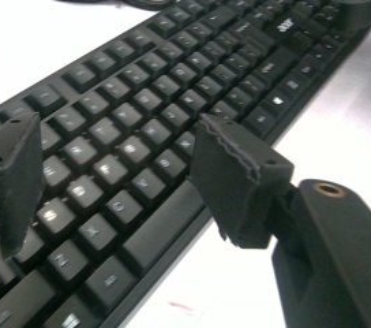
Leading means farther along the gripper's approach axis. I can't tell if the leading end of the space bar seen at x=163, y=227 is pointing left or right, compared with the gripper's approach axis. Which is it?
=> Right
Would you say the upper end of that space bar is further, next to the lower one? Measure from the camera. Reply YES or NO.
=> YES
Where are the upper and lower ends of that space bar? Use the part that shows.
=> x=198, y=188 and x=128, y=265
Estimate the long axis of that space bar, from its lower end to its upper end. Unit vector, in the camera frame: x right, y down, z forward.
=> x=0.55, y=-0.57, z=0.61
